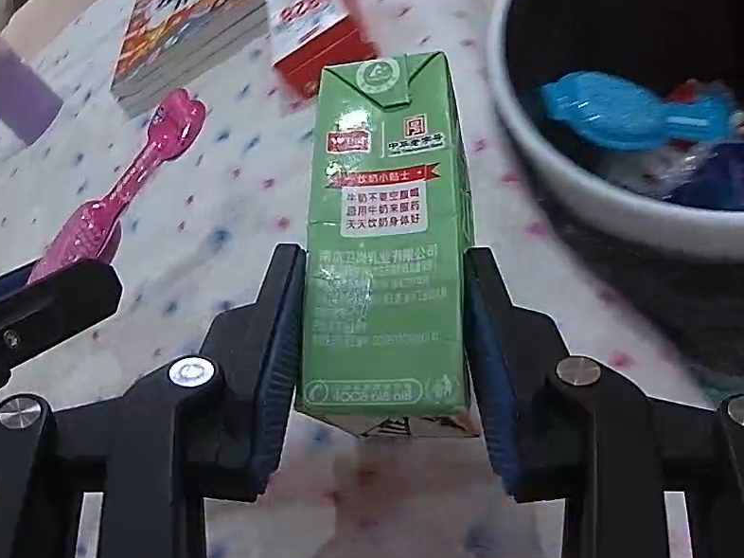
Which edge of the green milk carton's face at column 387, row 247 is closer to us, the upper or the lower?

Lower

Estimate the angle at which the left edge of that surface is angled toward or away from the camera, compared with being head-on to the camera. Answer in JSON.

{"direction": "away", "degrees": 12}

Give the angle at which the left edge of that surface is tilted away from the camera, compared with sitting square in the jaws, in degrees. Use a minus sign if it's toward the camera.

13

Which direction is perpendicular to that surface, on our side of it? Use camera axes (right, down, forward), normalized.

[-0.22, -0.31, -0.92]

